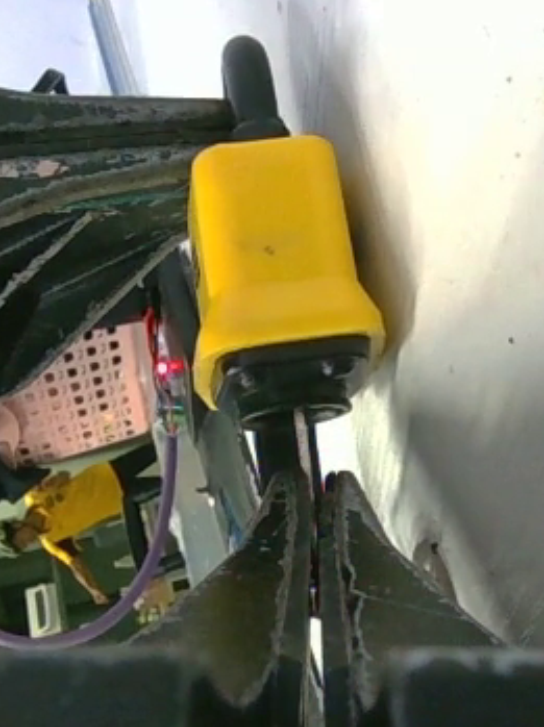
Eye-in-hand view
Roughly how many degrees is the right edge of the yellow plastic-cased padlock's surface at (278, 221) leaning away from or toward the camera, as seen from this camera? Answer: away by 1 degree
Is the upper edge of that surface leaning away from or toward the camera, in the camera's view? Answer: away
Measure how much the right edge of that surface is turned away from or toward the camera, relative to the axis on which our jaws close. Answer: away by 4 degrees
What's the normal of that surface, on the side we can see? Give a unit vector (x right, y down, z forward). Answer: x=0.01, y=-0.27, z=-0.96
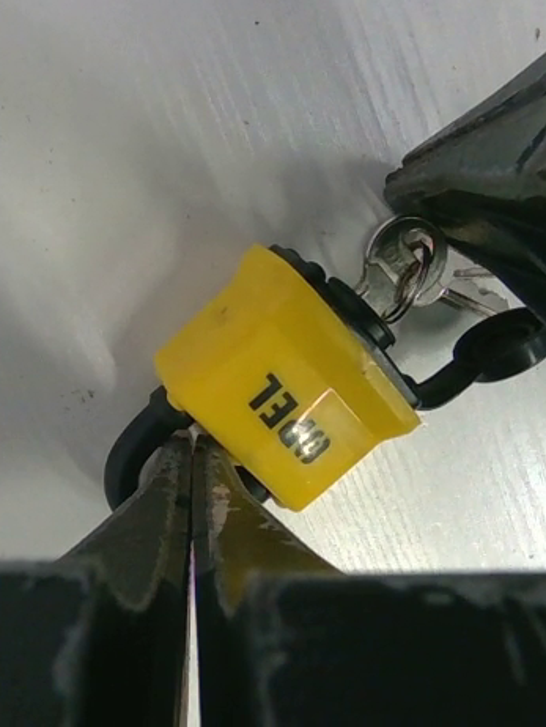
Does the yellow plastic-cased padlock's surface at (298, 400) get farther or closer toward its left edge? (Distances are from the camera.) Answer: closer
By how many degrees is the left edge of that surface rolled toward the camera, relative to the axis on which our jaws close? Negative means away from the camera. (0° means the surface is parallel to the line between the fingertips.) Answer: 4
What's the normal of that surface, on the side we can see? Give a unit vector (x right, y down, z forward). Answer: x=0.18, y=0.20, z=-0.96
